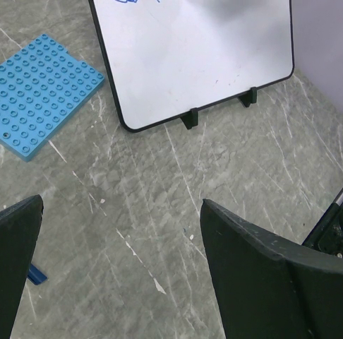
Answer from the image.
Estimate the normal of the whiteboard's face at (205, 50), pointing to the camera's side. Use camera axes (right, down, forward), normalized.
(0.66, 0.17, -0.74)
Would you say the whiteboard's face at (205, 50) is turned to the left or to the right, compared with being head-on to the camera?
right
